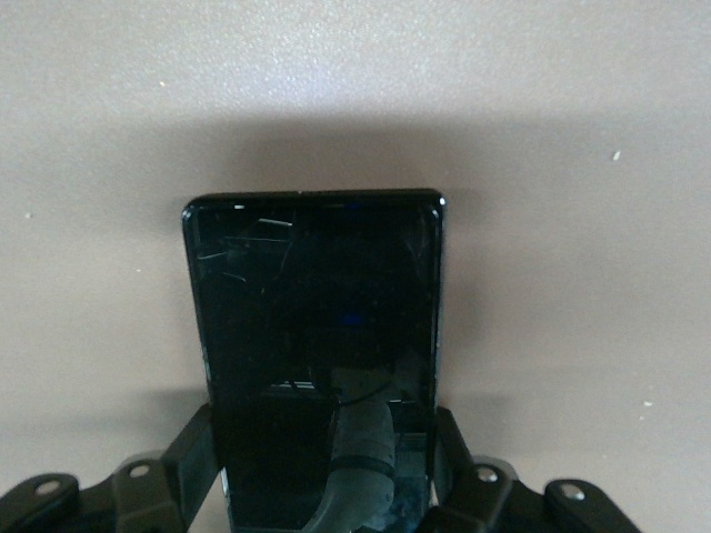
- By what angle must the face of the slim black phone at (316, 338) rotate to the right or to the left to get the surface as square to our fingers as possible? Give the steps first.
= Normal (right, down, forward): (-0.05, 0.30, -0.95)
Fingers: (0.00, -0.11, 0.99)
Result: Turn it right by 3°.
